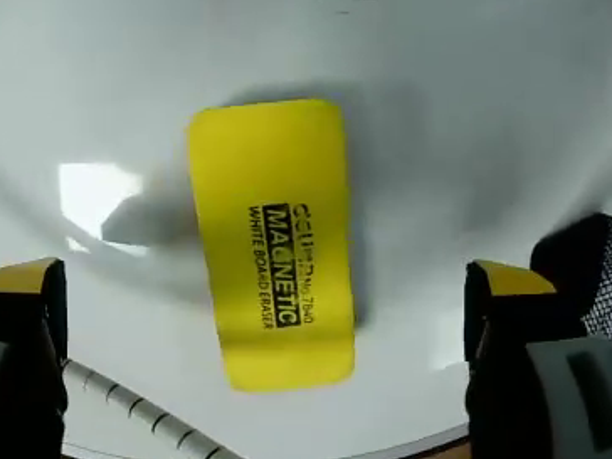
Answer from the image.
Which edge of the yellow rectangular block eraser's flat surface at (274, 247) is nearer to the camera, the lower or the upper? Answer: Upper
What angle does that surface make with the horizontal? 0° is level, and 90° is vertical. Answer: 2 degrees
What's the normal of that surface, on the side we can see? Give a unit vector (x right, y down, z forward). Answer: [0.11, 0.27, -0.96]
